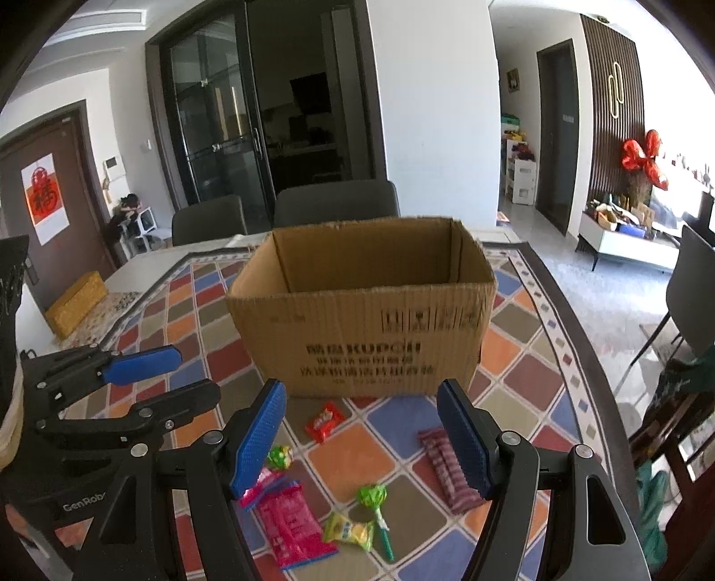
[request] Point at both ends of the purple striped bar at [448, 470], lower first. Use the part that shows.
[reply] [468, 512] and [427, 427]
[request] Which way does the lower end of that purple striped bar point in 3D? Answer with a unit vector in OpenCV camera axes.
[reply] (0.25, 0.51, -0.82)
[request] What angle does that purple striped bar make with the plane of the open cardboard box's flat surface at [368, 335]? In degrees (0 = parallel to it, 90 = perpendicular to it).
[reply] 71°
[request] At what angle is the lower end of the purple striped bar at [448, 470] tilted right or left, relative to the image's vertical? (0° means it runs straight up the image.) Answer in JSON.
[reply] {"direction": "right", "degrees": 26}
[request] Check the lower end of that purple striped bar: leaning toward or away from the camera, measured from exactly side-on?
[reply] Toward
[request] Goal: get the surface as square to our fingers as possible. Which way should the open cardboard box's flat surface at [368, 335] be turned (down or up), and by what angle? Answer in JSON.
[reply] {"turn": "up", "degrees": 25}
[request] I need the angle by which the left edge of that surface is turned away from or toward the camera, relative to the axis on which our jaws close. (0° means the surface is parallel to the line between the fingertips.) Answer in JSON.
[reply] {"direction": "away", "degrees": 4}
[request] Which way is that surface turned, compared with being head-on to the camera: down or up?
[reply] Down
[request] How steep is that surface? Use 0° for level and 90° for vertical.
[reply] 89°
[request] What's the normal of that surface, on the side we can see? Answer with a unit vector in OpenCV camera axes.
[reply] (-0.08, 0.59, -0.80)
